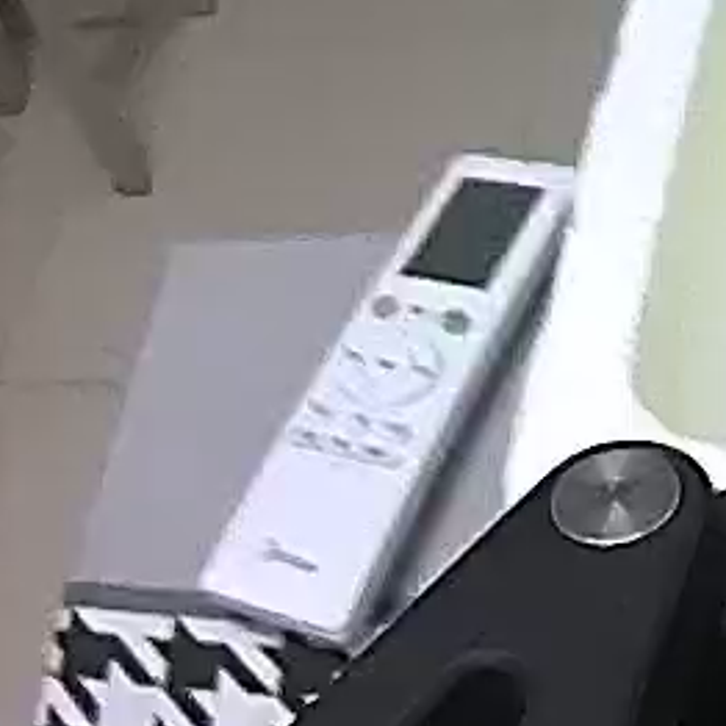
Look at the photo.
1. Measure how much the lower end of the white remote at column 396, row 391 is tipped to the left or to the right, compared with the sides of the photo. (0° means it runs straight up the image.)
to the left by 29°
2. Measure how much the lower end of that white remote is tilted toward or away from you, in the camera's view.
toward me by 34°
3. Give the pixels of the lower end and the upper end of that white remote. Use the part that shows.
column 268, row 635 and column 537, row 148
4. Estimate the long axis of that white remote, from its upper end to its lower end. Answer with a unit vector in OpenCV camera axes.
[-0.46, 0.70, -0.54]
